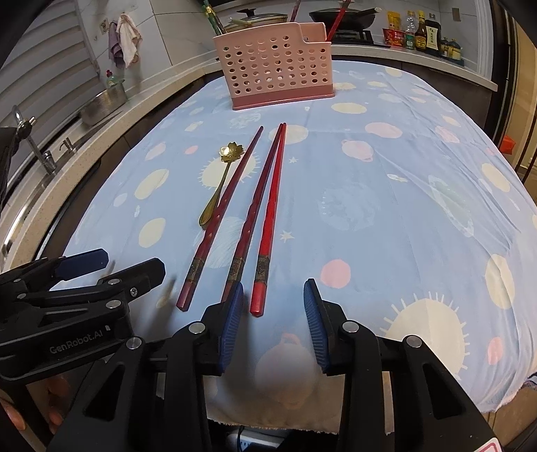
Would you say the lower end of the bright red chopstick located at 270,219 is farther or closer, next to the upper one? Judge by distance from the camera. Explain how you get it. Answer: Ends: lower 256,316; upper 284,123
Axis, upper to lower (right, down, forward): [-0.12, 0.78, -0.61]
Result: Closer
